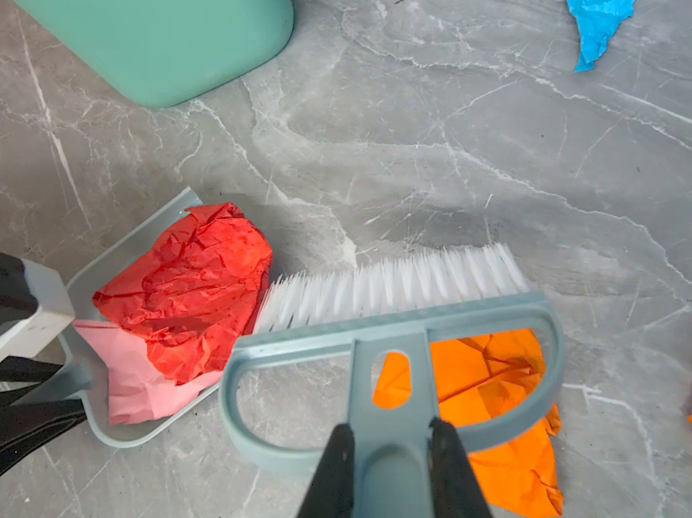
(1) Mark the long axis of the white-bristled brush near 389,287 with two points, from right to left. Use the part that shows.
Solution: 524,264 and 251,311
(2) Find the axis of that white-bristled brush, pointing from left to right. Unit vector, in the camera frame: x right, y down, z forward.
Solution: (0.98, -0.15, -0.09)
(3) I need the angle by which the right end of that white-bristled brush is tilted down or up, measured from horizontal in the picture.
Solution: Up by 10 degrees.
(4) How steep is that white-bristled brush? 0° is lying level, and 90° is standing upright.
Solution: 8 degrees.
